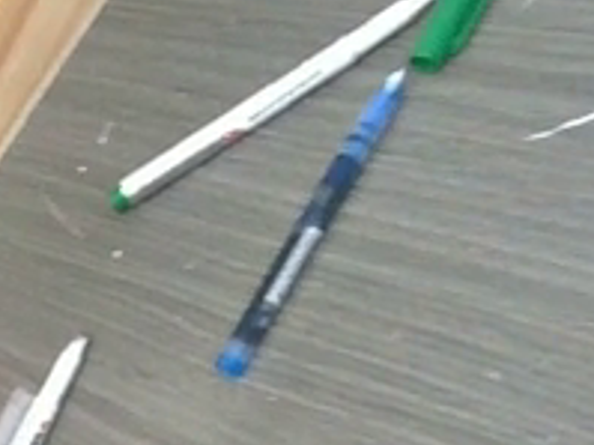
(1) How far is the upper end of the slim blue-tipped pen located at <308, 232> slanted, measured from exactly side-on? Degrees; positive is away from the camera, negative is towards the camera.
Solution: 22
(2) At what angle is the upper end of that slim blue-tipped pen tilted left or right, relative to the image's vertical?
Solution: 31 degrees right
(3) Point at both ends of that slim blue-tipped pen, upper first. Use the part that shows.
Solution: <404, 71> and <224, 375>
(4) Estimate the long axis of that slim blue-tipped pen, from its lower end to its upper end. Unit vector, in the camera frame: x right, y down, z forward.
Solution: x=0.43, y=-0.82, z=0.37
